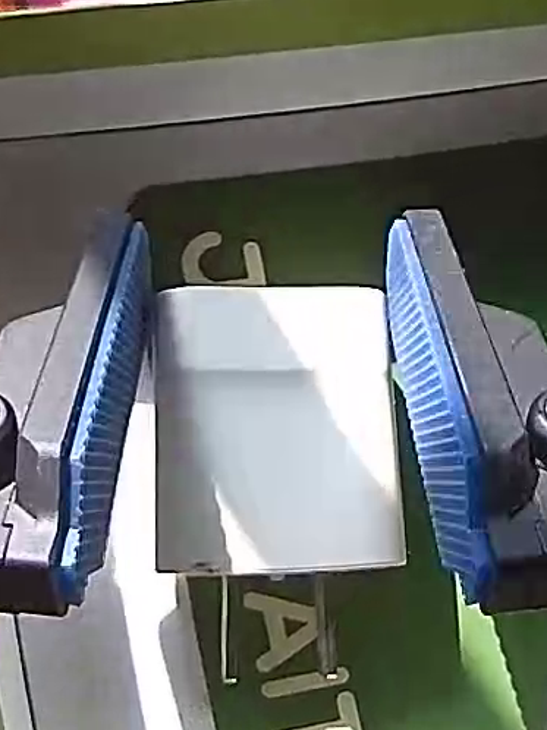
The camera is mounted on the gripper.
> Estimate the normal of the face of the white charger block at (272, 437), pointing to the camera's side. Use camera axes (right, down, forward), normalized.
(0.08, -0.20, -0.98)
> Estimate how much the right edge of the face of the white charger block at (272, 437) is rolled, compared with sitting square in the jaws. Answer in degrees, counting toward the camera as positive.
-3
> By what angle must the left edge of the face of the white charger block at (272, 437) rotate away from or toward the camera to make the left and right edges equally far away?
turn it 5 degrees away from the camera
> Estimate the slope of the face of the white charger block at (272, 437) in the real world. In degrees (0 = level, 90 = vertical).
4 degrees
